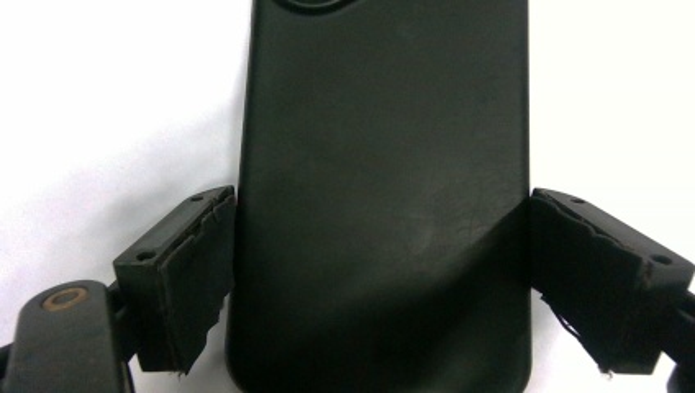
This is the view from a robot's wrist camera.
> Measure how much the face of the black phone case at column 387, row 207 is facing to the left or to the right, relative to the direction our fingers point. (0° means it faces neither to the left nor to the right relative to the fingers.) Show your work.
Normal (right, down, forward): x=-0.03, y=-0.08, z=-1.00
Fingers: x=0.00, y=-0.30, z=0.95
Result: 2° left
